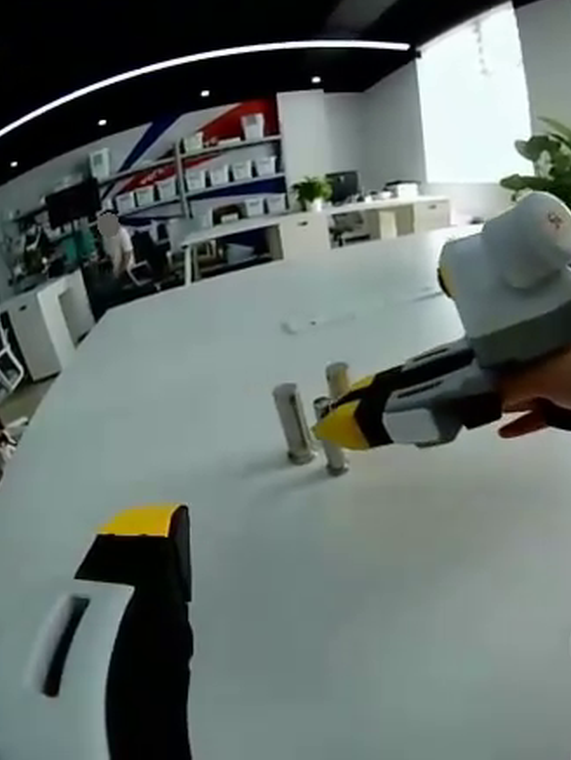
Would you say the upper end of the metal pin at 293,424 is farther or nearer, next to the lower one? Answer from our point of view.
nearer
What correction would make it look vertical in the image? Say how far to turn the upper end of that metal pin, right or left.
turn it right by 16 deg
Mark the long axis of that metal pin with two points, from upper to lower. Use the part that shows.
282,384 and 305,463
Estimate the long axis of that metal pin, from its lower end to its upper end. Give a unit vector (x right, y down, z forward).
[-0.22, -0.86, -0.45]
